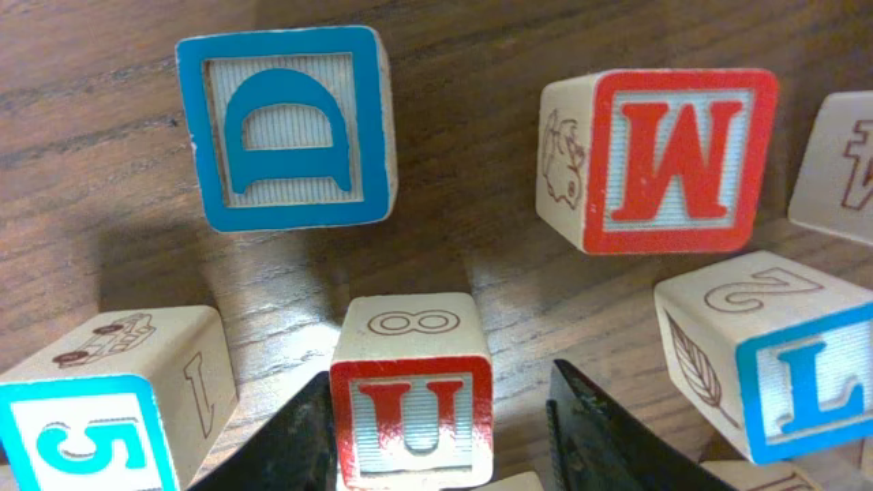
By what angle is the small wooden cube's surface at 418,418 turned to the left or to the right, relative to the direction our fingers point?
Right by 2 deg
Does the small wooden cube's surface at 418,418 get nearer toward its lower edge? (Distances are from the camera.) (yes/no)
No
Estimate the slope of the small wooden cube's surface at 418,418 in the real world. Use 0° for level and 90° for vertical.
4 deg
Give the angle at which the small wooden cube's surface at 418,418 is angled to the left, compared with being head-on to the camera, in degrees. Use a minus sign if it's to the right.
0
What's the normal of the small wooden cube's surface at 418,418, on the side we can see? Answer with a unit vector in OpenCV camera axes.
[0.03, 0.20, -0.98]
